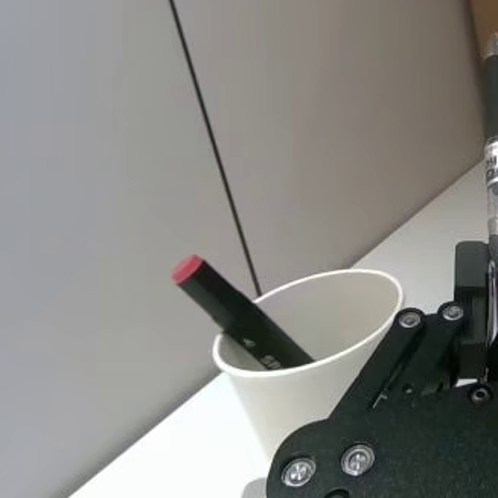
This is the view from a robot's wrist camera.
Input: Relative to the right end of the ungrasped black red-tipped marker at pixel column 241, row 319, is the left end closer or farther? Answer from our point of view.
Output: Closer.
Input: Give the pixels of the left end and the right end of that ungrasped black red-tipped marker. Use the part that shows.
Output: column 179, row 263 and column 301, row 373
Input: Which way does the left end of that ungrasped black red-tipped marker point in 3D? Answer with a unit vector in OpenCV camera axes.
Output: (-0.69, -0.70, -0.21)
